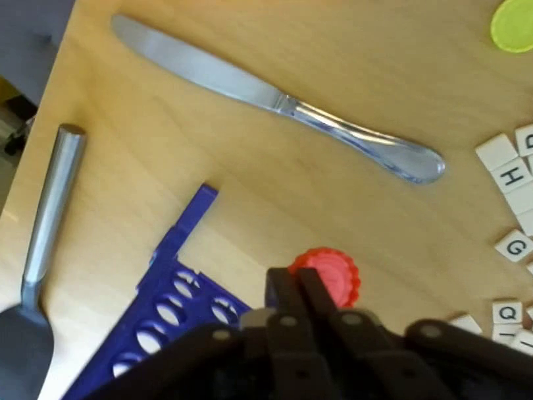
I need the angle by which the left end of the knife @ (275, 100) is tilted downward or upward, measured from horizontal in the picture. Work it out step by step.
Ends: left (110, 25); right (441, 175)
Result: Up by 24°.
